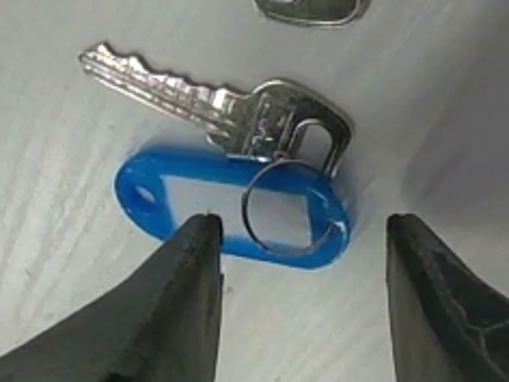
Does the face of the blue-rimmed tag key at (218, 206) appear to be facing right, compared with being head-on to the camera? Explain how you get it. Normal (right, down, forward): x=-0.33, y=0.54, z=-0.77
Result: no
